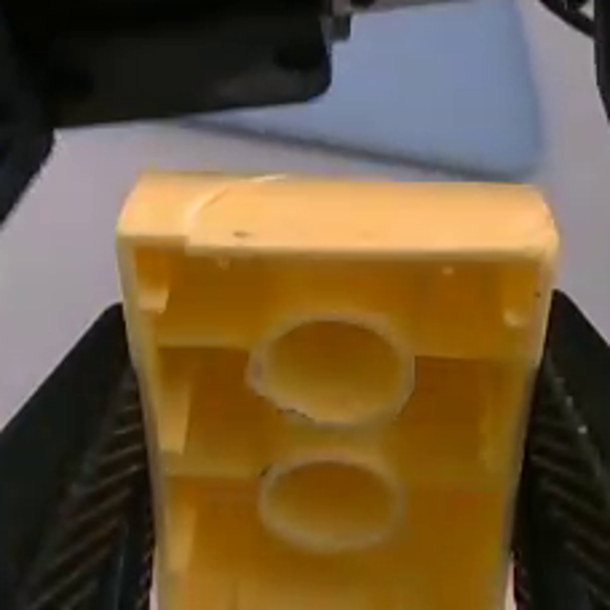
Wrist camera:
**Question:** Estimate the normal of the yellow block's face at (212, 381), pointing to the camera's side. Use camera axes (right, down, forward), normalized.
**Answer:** [-0.07, 0.65, -0.76]

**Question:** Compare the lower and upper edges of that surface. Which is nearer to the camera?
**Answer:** upper

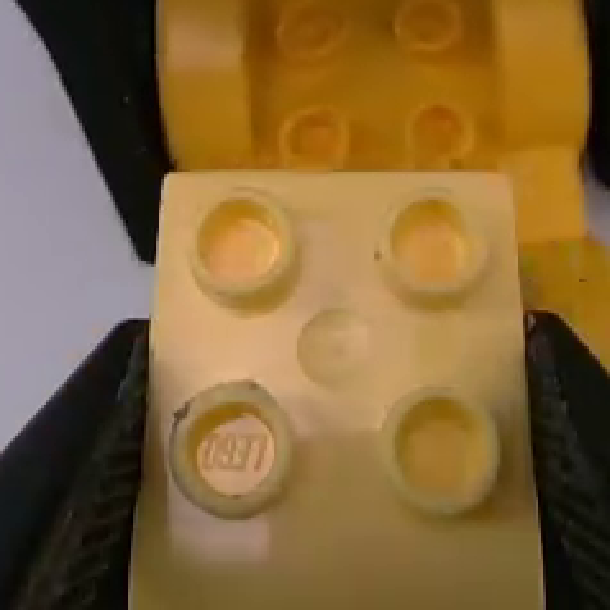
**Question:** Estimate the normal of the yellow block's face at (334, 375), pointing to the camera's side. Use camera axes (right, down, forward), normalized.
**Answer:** [-0.05, -0.22, -0.97]

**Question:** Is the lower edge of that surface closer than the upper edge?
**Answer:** yep

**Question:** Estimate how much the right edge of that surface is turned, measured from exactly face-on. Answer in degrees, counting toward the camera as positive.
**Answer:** 1

